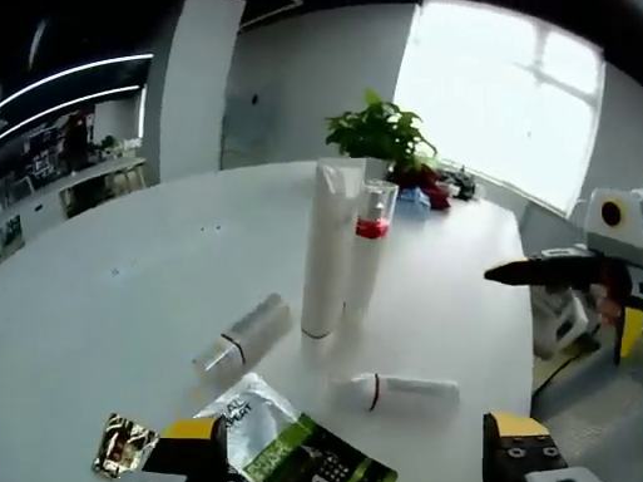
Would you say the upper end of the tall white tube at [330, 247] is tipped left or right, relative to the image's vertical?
Right.
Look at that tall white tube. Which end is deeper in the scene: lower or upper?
Lower.
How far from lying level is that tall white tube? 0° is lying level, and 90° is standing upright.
89°.
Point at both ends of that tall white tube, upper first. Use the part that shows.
[344, 156] and [318, 338]
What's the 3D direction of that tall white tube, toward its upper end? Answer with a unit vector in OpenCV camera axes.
x=0.11, y=-0.91, z=-0.39
